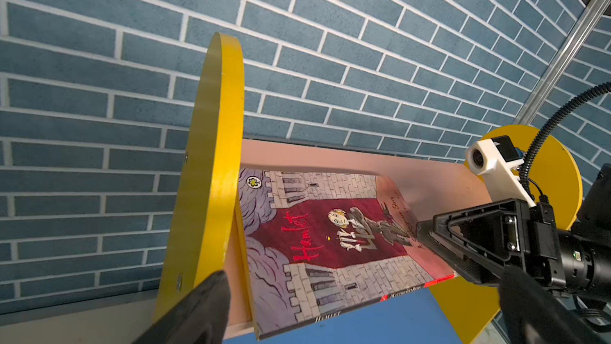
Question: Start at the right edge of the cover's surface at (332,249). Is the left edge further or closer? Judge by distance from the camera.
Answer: Closer.

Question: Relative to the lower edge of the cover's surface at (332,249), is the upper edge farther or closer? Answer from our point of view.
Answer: Farther.

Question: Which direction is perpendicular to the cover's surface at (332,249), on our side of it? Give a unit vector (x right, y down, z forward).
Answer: (0.32, -0.73, -0.61)

